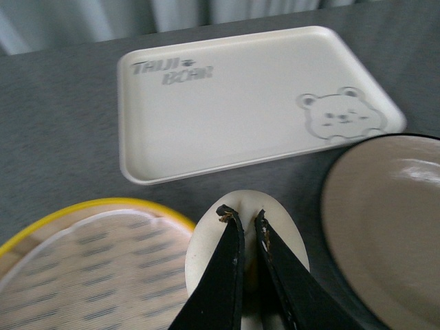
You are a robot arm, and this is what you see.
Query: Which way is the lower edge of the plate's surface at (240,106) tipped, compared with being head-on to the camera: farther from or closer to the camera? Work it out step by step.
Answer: Normal (right, down, forward): (0.00, -0.60, -0.80)
Result: Closer
